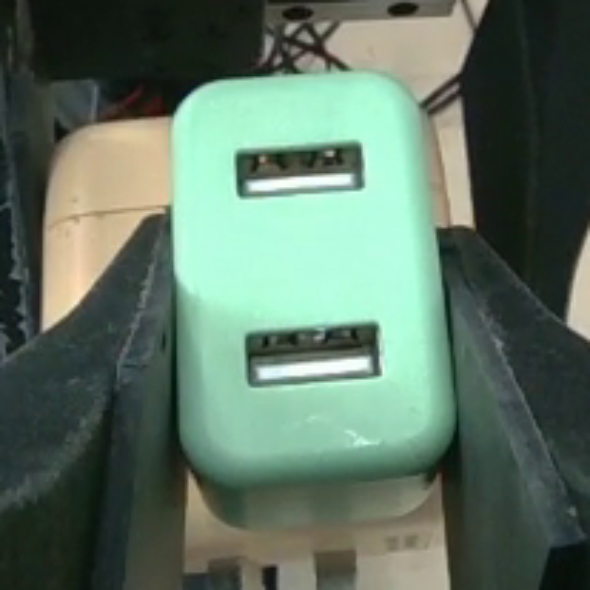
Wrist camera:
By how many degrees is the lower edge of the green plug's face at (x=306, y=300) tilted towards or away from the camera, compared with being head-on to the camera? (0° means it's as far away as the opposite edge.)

towards by 16°

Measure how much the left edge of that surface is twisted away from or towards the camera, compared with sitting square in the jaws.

away by 2°

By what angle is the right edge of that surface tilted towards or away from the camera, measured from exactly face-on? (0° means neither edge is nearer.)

towards by 3°

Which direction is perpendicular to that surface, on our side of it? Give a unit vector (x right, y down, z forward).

[-0.06, -0.27, -0.96]

